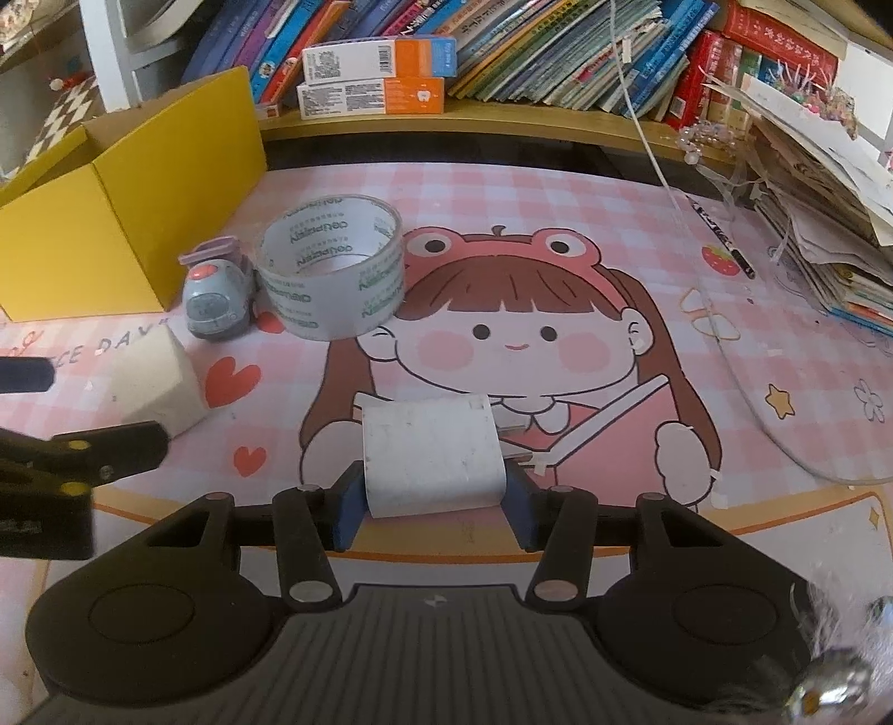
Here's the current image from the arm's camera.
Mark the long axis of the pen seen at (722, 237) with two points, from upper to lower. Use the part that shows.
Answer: (688, 198) and (754, 278)
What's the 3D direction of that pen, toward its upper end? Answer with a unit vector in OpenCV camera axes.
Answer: (-0.03, -0.77, 0.64)
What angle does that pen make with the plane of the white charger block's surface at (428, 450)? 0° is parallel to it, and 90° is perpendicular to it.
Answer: 2 deg
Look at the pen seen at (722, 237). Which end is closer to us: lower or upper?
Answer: lower
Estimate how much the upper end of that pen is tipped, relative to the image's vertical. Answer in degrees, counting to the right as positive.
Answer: -39
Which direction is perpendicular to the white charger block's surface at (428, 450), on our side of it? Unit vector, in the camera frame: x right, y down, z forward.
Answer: (0.03, -0.61, -0.79)
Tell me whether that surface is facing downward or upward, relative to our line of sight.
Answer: up
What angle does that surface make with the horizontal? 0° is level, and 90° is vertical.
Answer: 2 deg
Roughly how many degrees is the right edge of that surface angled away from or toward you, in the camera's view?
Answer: 0 deg
